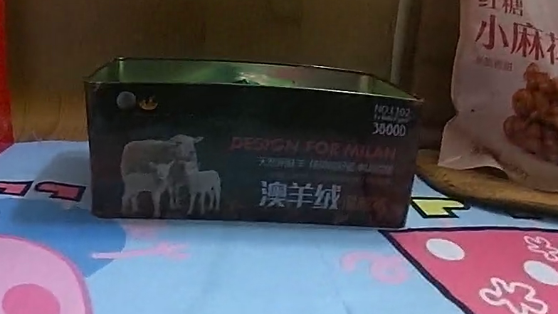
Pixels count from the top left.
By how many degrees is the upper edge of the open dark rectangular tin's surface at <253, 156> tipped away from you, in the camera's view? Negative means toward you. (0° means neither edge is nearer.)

-17

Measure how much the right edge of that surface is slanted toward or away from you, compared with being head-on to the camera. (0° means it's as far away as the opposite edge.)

Away by 7°

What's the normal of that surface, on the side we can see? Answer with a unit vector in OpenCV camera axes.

[0.15, 0.29, -0.95]

